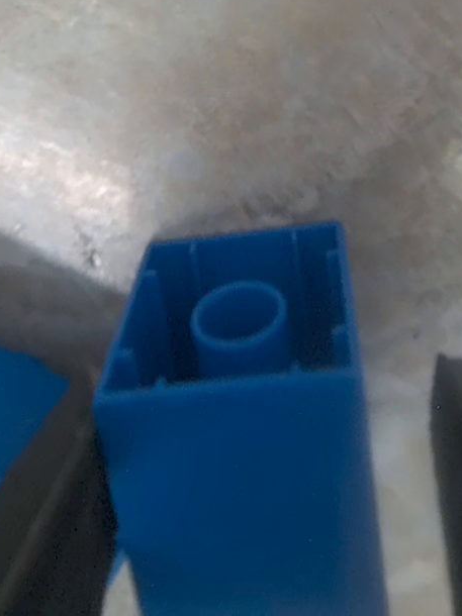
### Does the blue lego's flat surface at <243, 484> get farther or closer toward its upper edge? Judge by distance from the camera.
closer

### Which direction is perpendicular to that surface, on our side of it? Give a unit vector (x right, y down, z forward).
(-0.08, 0.54, -0.83)

